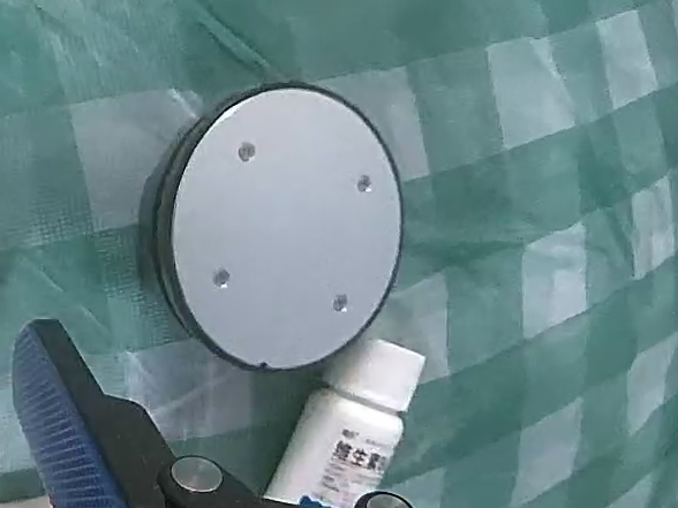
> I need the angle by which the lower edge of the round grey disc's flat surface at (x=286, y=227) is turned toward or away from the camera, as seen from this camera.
away from the camera by 3 degrees
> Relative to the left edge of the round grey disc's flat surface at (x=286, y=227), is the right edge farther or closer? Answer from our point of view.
farther
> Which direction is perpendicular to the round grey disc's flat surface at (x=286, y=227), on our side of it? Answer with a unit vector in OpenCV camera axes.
[0.51, 0.08, -0.85]
